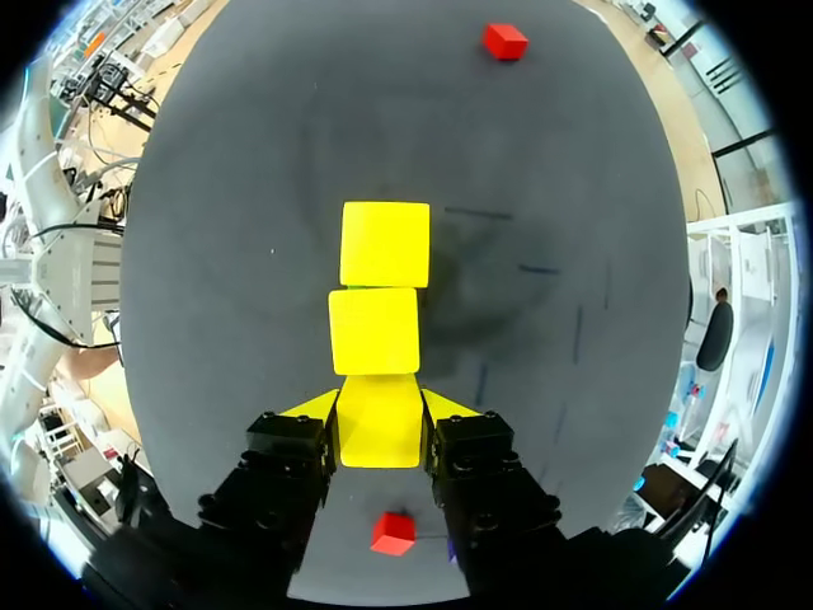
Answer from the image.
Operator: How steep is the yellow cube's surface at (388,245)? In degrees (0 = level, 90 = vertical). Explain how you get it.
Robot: Normal (right, down, forward): [0.04, 0.07, -1.00]
Up: [0.03, 0.07, -1.00]
Result: 0°.
